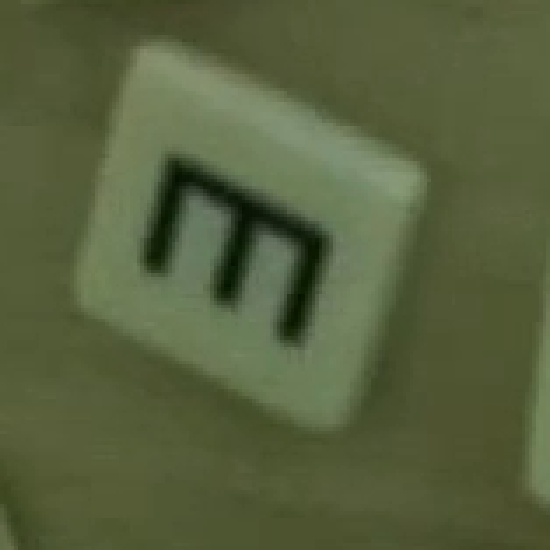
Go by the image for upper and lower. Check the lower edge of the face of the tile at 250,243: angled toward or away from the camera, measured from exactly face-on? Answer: away
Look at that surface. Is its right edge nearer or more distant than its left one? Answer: nearer
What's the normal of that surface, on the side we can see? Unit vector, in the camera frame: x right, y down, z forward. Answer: (-0.46, 0.25, -0.85)
